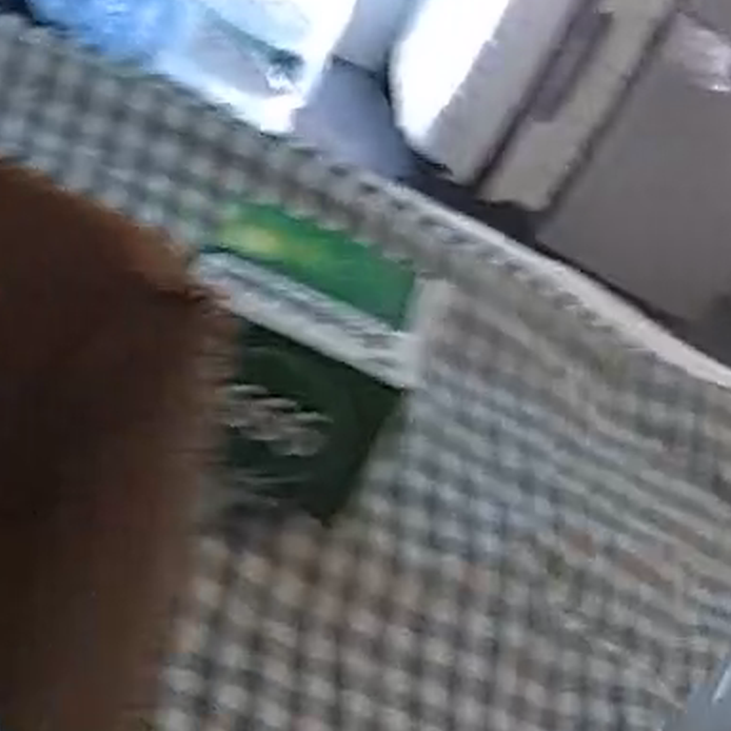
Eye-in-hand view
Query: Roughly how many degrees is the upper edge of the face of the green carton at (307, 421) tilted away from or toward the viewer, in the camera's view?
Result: Toward by 34°
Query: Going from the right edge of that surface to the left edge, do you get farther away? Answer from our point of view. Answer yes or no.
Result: Yes
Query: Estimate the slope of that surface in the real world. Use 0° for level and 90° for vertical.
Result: 83°
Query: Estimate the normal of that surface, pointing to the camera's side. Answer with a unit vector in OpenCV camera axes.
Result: [-0.17, 0.52, -0.84]
